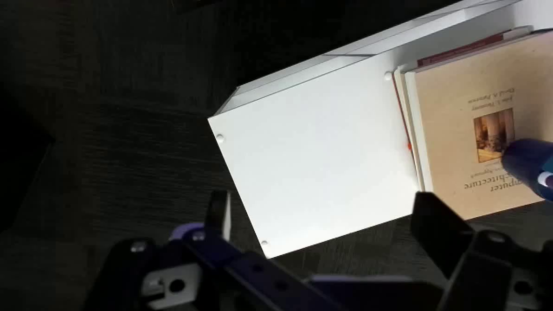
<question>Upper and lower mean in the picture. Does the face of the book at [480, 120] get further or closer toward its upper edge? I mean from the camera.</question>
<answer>Closer.</answer>
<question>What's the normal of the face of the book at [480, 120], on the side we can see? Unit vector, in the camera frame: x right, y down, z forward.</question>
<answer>[0.02, 0.28, -0.96]</answer>
